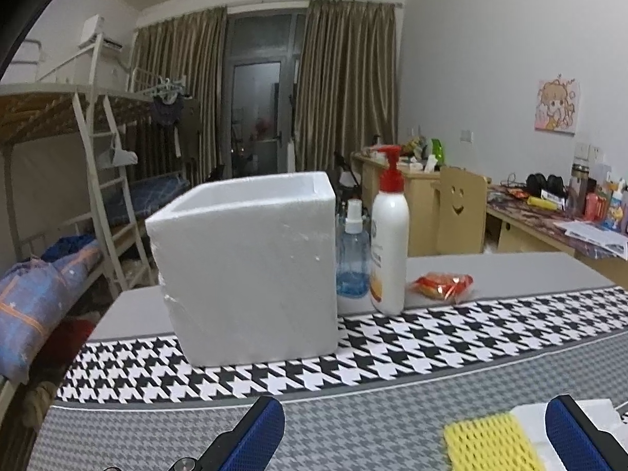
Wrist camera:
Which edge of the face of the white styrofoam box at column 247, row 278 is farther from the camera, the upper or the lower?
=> Lower
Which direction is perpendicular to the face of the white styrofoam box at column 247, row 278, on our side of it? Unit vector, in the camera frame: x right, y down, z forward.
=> x=0.03, y=0.32, z=-0.95
